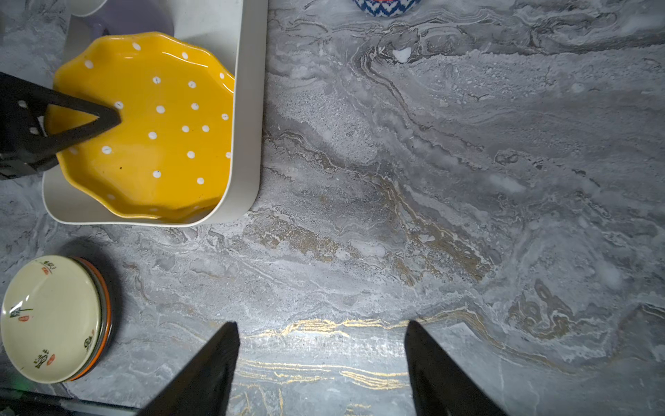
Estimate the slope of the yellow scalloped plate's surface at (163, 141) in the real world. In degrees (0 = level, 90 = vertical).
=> 29 degrees
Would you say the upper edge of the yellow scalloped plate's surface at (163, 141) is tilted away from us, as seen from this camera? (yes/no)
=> yes
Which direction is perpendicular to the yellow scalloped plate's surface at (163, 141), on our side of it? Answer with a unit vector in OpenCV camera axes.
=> (0.33, -0.08, -0.94)
